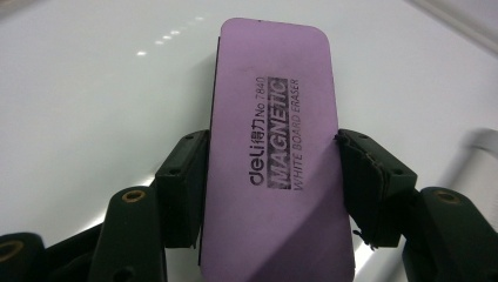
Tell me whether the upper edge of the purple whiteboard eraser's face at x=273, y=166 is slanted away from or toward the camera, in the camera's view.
Away.
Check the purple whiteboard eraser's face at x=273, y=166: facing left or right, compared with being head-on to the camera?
Right.
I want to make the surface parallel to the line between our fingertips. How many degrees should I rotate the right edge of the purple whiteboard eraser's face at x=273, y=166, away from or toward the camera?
Turn it toward the camera by 6°.
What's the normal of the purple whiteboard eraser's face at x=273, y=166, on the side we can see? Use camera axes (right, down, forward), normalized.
[0.10, -0.37, -0.92]
